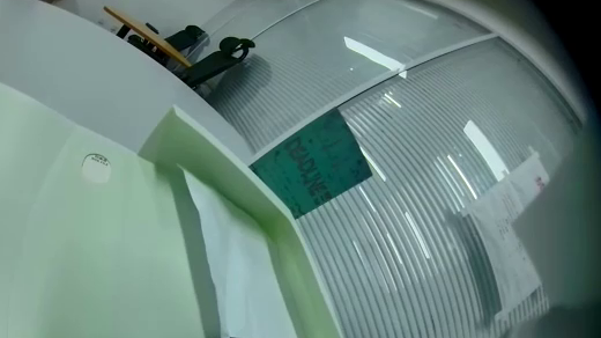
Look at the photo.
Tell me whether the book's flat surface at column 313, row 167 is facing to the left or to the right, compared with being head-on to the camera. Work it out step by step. Normal (right, down, forward): (0.13, 0.09, -0.99)
Result: Right.
